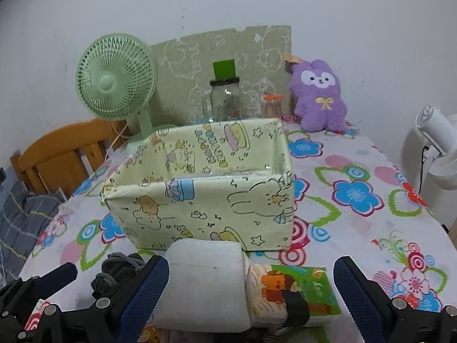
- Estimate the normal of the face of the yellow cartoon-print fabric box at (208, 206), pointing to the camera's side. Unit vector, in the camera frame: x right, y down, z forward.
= x=-0.10, y=0.53, z=-0.84
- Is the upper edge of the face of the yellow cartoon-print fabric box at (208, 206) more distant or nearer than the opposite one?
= nearer
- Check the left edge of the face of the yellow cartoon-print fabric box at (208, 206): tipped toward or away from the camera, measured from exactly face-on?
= away from the camera
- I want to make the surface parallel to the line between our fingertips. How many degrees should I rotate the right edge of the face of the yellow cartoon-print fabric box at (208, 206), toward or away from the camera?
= turn it away from the camera by 1°
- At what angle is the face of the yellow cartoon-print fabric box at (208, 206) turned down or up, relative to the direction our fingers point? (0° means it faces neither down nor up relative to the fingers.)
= down by 25°
